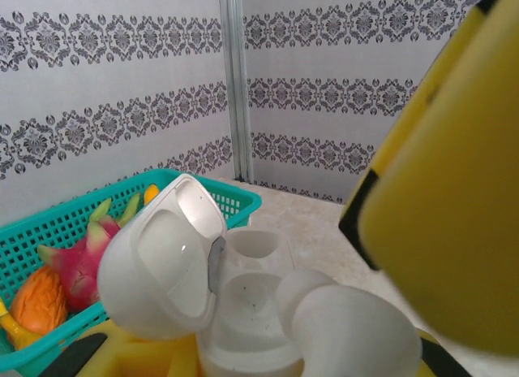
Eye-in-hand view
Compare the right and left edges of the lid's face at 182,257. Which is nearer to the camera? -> left
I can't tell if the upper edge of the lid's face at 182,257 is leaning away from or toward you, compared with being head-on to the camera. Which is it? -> away
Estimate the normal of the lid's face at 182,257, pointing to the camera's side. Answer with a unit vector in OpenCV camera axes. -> [0.77, -0.63, -0.12]
